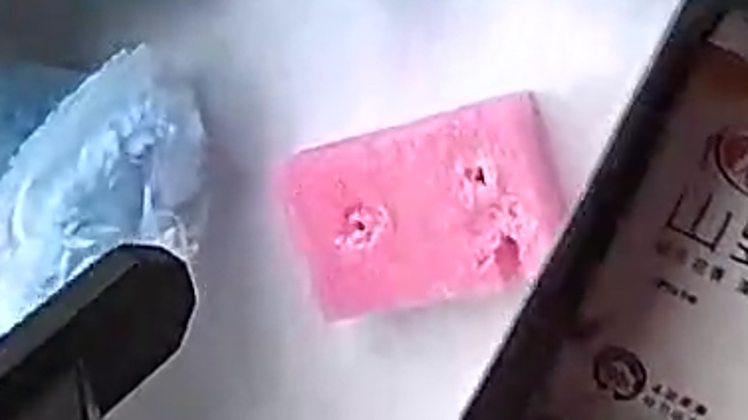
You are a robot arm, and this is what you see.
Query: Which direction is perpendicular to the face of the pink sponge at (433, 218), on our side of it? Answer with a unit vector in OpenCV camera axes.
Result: [-0.41, 0.28, -0.87]
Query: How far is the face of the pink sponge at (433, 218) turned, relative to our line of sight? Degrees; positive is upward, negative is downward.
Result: -18
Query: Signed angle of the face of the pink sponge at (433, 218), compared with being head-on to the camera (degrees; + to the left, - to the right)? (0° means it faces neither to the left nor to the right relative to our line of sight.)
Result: 22
